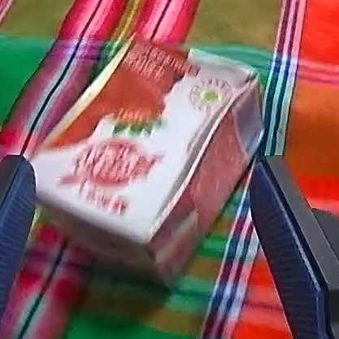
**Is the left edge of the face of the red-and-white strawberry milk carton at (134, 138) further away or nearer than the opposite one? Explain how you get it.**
Normal (right, down, forward): [-0.15, -0.51, -0.85]
Result: further away

